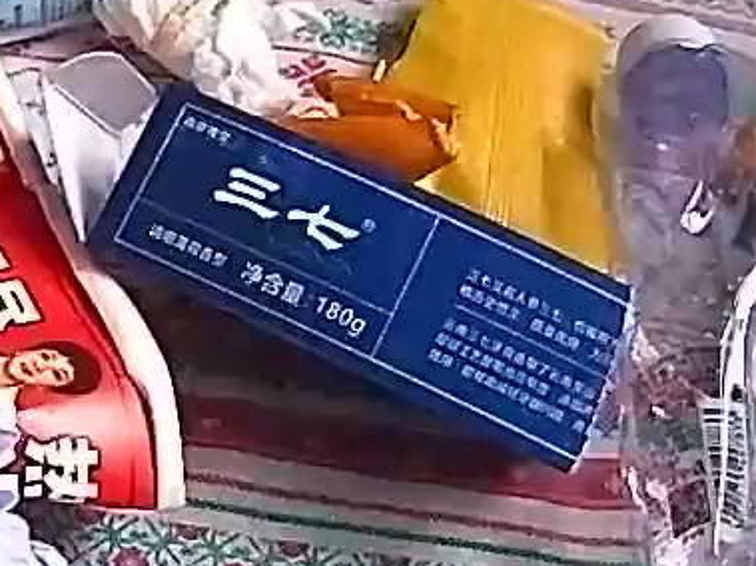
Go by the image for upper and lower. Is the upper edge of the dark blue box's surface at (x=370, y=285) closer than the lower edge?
no

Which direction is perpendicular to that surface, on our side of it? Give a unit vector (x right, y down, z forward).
[0.01, -0.29, -0.96]

